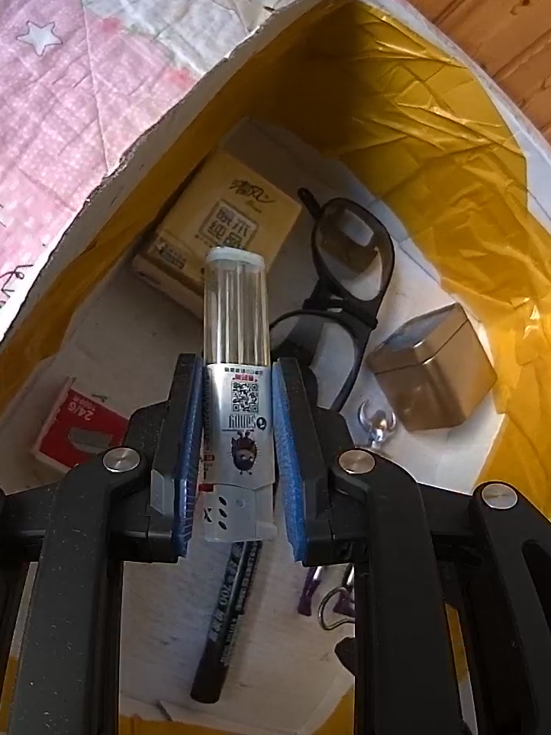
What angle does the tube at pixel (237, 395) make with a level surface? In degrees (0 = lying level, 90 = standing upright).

8°.

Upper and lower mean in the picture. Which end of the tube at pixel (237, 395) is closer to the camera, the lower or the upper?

Lower.

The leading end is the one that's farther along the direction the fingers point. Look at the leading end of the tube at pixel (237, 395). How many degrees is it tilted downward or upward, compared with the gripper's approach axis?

Up by 45°.

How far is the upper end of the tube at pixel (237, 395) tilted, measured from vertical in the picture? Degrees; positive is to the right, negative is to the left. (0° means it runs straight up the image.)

-2

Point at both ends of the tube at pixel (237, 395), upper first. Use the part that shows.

(233, 247) and (241, 542)

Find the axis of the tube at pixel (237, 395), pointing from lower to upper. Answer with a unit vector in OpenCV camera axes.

(-0.06, -0.96, 0.26)

